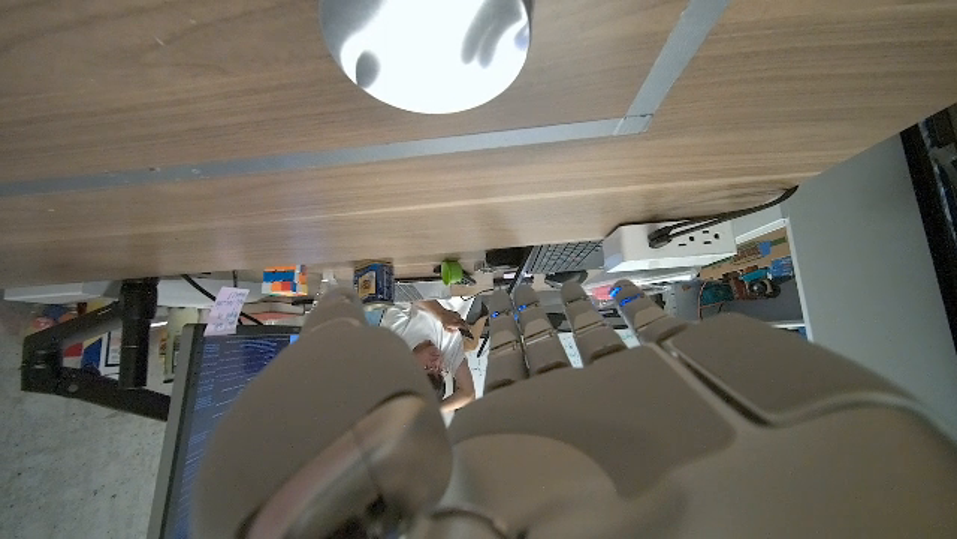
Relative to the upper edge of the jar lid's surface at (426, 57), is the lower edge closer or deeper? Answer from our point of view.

Deeper.

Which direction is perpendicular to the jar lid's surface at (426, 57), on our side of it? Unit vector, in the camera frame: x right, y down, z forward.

x=0.02, y=0.98, z=-0.22

